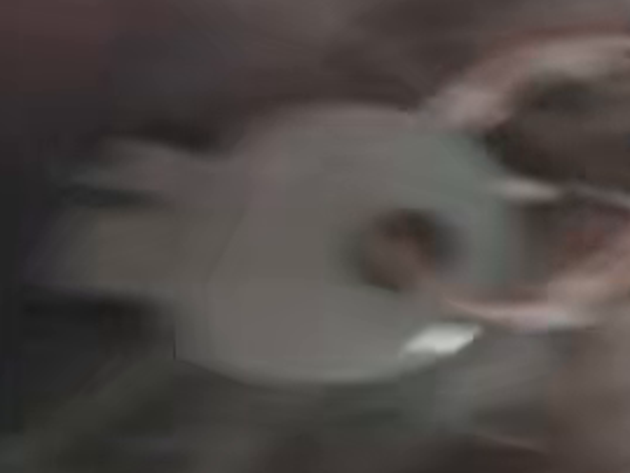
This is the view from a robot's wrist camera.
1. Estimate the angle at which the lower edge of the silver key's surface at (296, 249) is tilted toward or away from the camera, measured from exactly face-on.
away from the camera by 4°
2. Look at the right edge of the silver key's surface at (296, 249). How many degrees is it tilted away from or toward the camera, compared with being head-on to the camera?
toward the camera by 1°
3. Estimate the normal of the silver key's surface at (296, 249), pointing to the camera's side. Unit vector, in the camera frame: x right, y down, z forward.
(-0.01, 0.07, -1.00)
